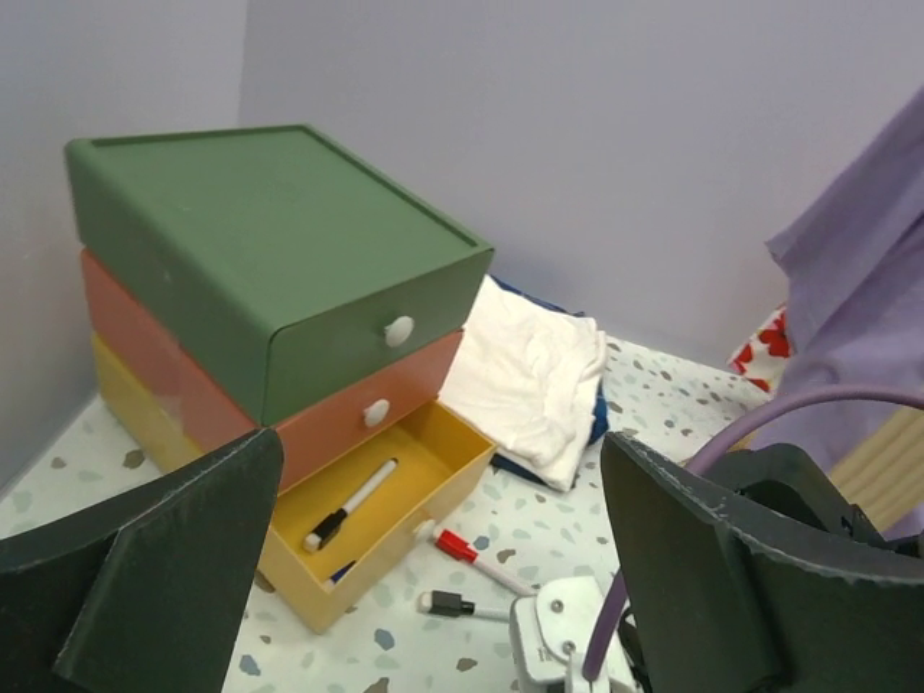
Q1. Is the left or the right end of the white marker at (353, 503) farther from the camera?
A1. the right end

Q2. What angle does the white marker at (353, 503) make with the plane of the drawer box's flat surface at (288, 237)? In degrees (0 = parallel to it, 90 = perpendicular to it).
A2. 5 degrees

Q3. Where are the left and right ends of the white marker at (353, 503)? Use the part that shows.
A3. (306, 549) and (396, 460)

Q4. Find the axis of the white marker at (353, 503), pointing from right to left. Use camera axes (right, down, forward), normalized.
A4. x=-0.44, y=0.36, z=-0.82

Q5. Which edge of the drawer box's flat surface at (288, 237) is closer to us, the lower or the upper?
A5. the lower edge

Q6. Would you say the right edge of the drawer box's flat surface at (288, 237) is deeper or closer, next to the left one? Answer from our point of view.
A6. deeper

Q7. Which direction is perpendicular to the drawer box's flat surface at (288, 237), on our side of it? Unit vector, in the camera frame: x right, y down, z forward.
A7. x=0.29, y=-0.75, z=-0.59

